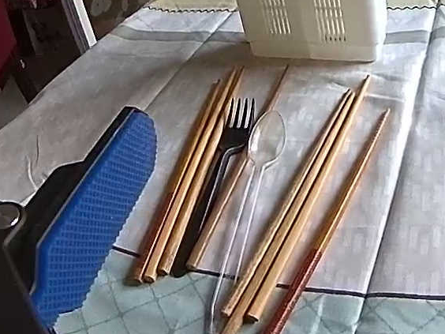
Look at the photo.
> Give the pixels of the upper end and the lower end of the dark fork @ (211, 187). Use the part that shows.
(249, 98) and (174, 276)
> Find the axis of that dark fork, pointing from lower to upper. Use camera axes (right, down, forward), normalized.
(0.32, -0.72, 0.61)
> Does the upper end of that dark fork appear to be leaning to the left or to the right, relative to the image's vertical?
Right.
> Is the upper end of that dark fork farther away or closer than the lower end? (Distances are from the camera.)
Farther away.
